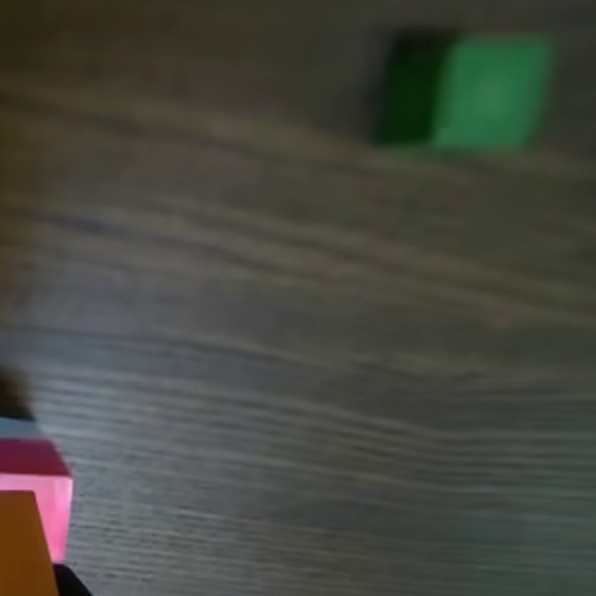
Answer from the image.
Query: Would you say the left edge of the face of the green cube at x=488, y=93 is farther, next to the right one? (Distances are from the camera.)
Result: no
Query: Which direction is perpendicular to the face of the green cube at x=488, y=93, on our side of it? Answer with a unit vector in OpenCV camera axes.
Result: (0.50, 0.13, -0.85)
